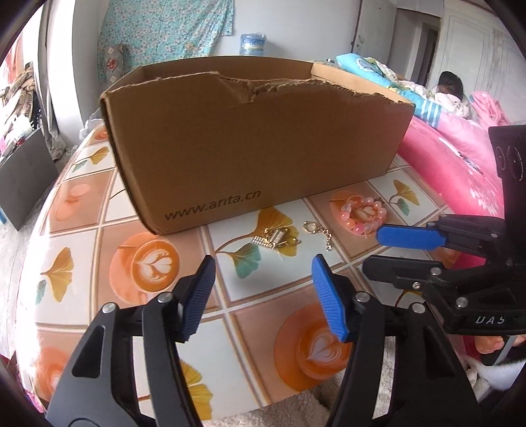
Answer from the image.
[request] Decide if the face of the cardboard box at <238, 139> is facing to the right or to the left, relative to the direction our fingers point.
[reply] Right.
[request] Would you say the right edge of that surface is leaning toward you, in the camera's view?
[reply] No.
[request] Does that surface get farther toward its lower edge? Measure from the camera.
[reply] Yes.
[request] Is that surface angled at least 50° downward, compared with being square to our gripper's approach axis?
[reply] No.
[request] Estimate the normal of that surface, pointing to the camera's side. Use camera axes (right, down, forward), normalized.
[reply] x=0.42, y=0.71, z=-0.56
